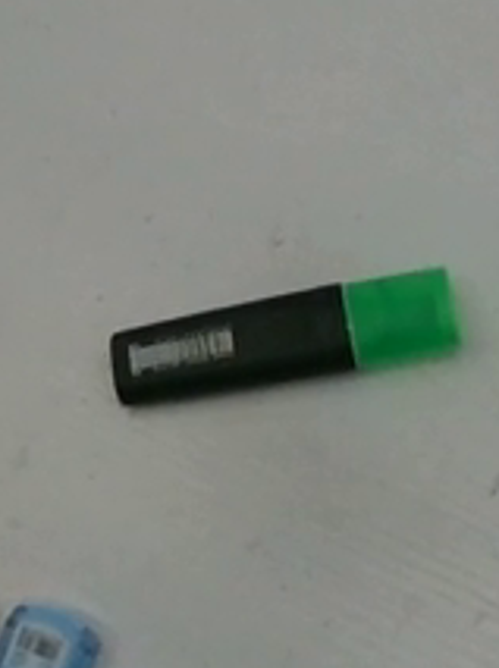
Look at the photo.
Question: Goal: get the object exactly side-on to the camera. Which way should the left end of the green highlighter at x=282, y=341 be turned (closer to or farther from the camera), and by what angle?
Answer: Turn it closer to the camera by 5 degrees

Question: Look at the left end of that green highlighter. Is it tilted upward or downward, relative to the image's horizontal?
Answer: Downward

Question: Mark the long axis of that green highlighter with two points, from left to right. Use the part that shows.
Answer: x=113, y=372 and x=454, y=309

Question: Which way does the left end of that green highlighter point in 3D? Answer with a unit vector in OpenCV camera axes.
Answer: (-0.98, 0.19, 0.11)

